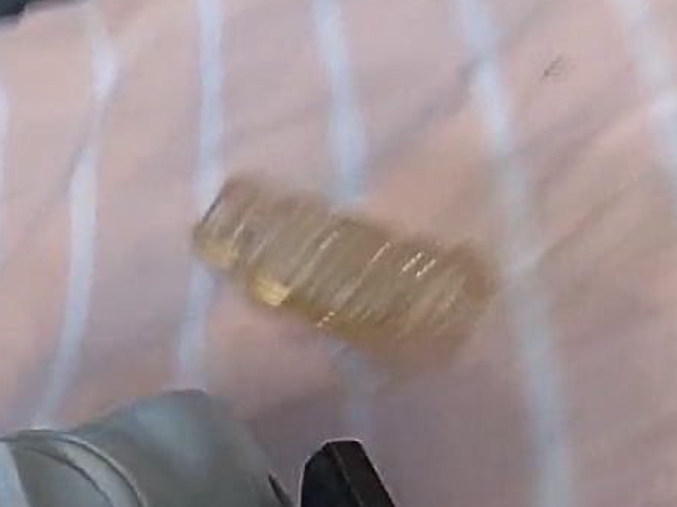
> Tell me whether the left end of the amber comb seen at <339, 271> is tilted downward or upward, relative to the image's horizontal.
Up
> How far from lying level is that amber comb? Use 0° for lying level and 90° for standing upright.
0 deg
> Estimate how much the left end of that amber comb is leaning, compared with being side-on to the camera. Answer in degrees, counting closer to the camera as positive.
-35
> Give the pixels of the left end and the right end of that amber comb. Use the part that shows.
<200, 211> and <478, 331>
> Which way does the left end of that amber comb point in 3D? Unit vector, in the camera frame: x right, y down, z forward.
(-0.76, -0.31, 0.56)
